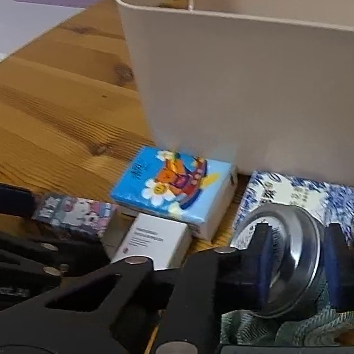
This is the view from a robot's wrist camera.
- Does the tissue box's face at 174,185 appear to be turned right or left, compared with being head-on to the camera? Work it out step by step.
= Normal (right, down, forward): x=-0.18, y=-0.68, z=-0.71
Result: Left.
